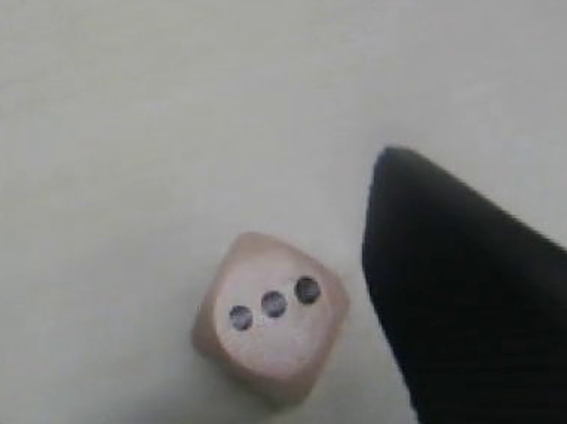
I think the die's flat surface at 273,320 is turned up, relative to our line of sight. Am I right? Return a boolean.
True
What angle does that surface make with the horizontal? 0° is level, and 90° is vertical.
5°.
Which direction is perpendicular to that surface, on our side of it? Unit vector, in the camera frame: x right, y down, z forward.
(0.02, -0.32, -0.95)
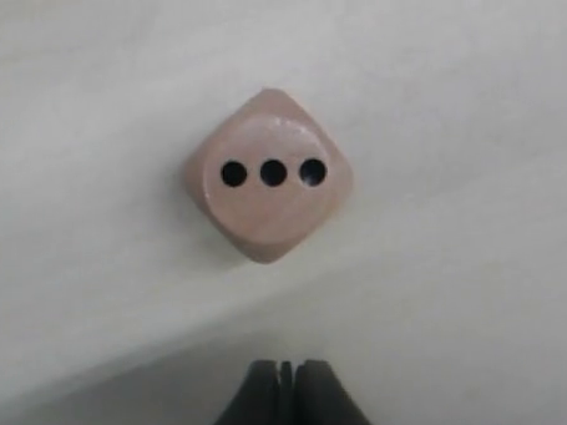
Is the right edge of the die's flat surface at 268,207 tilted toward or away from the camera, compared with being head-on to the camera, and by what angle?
1° away.
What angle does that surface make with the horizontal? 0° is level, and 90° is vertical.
4°.
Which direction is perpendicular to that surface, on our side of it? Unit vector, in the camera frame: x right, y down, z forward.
(0.05, -0.03, -1.00)
